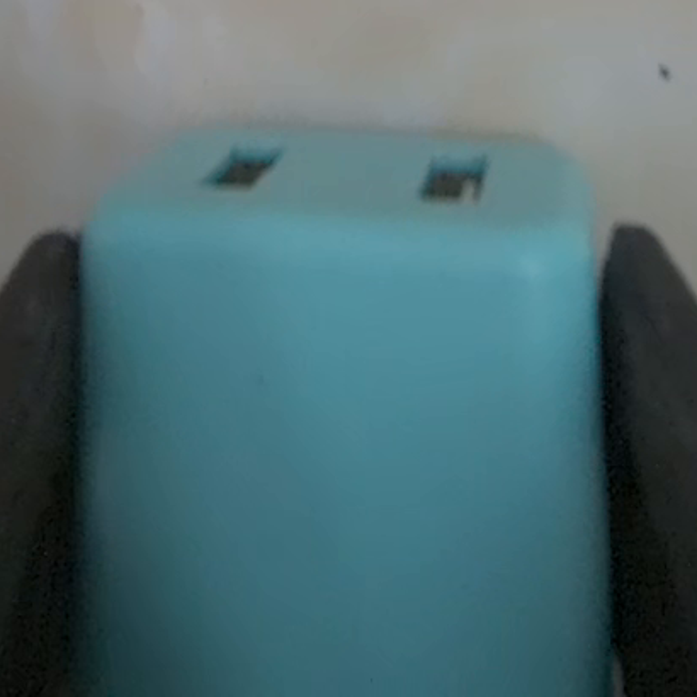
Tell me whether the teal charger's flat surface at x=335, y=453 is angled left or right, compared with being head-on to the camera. left
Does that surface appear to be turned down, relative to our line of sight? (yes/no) yes
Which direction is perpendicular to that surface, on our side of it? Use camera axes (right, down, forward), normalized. x=-0.16, y=0.35, z=-0.92
